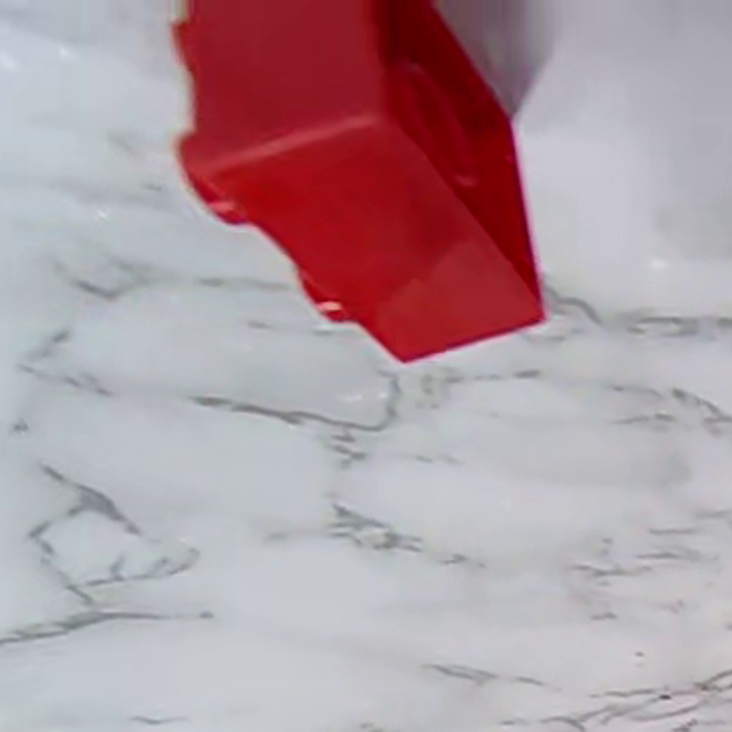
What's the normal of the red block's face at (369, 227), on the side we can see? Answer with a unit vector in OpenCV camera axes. x=0.02, y=0.78, z=-0.62
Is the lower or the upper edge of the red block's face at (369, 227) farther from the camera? lower
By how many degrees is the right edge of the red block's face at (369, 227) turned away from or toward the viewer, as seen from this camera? 1° away
